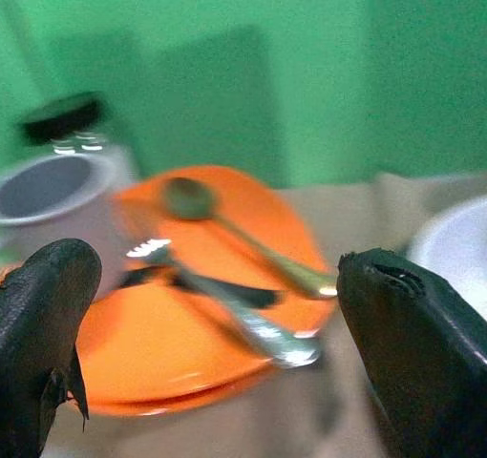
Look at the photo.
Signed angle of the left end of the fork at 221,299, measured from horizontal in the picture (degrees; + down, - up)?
-37
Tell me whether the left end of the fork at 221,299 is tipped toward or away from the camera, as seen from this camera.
away from the camera
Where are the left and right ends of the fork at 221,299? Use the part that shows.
139,236 and 311,368
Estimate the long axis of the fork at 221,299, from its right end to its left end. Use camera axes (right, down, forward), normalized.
x=-0.63, y=-0.31, z=0.71
